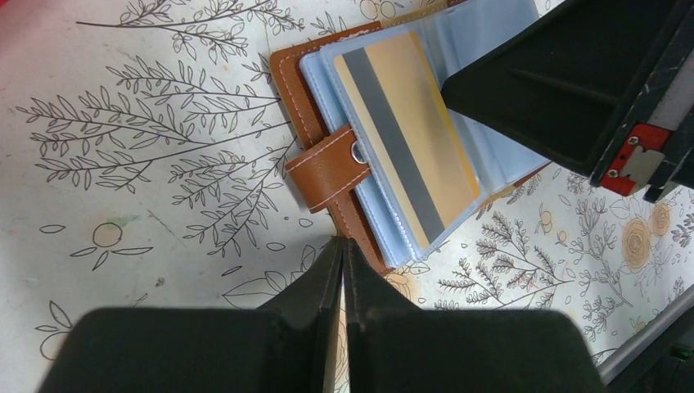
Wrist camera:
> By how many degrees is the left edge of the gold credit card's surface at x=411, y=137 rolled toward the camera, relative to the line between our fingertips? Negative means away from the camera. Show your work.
Normal (right, down, forward): [0.54, -0.10, -0.84]
Line between the fingertips: [1.00, 0.00, 0.00]
Result: 33
